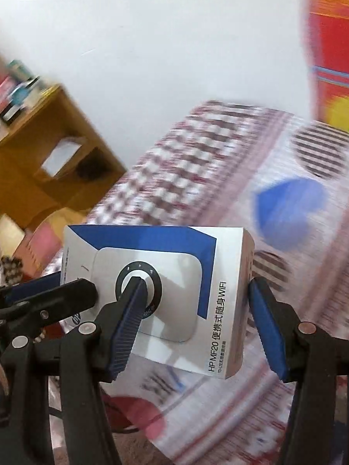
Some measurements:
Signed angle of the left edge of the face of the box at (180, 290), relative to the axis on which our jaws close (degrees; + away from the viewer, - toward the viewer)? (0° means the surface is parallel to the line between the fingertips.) 24
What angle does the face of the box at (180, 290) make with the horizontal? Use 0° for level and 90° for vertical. 17°
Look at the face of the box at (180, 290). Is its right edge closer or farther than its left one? Closer
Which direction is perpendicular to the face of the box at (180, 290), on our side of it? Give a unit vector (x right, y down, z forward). (-0.48, -0.17, -0.86)
